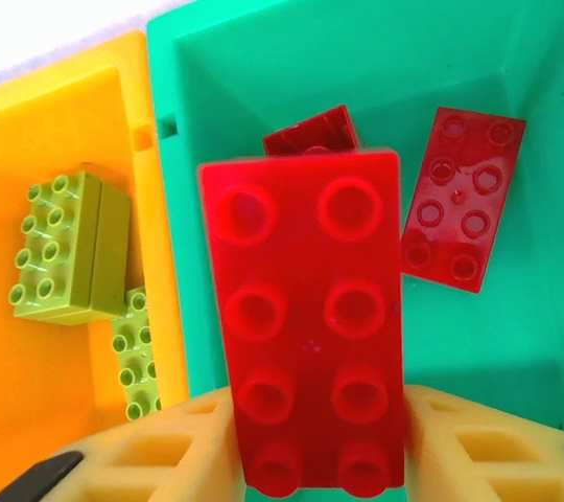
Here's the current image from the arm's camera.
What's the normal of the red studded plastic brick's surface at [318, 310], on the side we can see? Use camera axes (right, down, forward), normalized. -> x=-0.13, y=0.27, z=-0.95
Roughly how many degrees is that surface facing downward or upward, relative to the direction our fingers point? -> Upward by 10 degrees
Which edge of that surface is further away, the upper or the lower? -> The lower edge
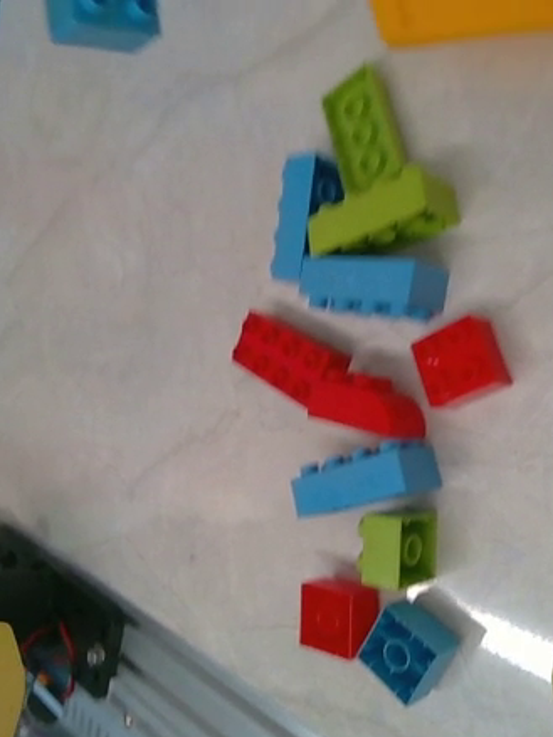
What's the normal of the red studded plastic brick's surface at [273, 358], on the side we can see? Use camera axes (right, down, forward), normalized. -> x=-0.65, y=-0.09, z=-0.75
